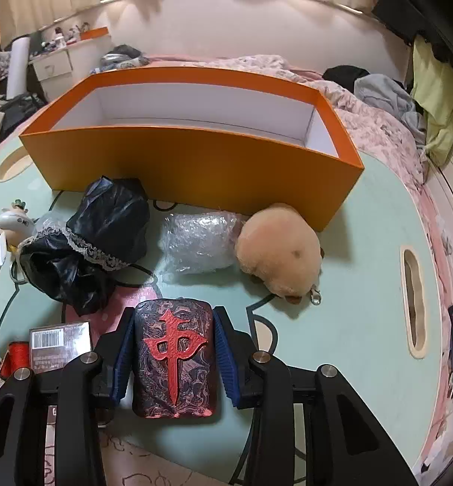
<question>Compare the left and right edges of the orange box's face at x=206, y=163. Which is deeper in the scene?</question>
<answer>the left edge</answer>
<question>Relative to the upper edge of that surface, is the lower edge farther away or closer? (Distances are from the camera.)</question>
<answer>farther away</answer>
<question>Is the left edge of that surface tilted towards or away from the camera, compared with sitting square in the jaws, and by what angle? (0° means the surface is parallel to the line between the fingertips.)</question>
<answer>15 deg away from the camera</answer>
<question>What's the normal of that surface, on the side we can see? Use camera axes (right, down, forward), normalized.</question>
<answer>x=-0.16, y=0.85, z=-0.49</answer>
